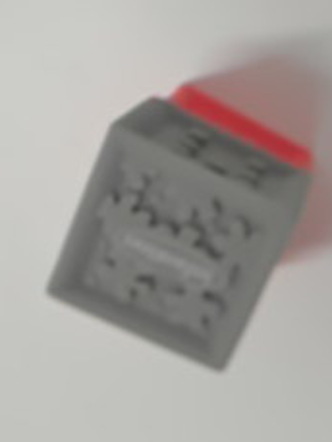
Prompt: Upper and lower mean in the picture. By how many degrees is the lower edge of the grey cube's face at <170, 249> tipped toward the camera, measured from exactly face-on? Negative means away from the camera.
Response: -16

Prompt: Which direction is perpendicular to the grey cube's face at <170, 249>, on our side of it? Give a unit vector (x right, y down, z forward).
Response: [-0.18, 0.24, -0.95]

